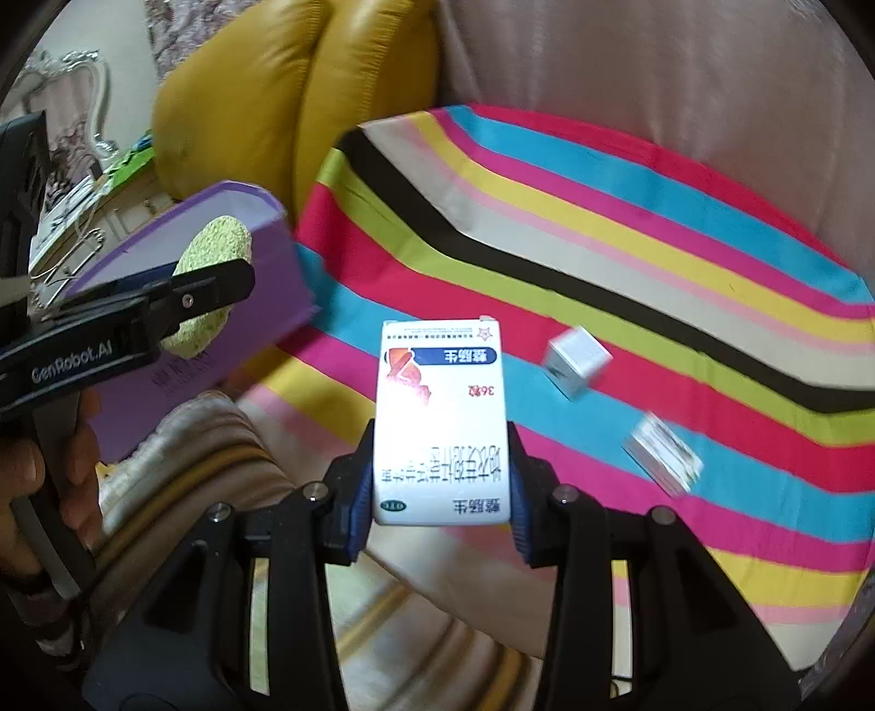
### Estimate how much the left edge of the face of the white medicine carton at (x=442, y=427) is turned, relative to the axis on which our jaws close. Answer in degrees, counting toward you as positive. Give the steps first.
Normal (right, down, forward): x=-0.06, y=-0.34, z=-0.94
Line between the fingertips: x=1.00, y=0.00, z=-0.01
Result: -3

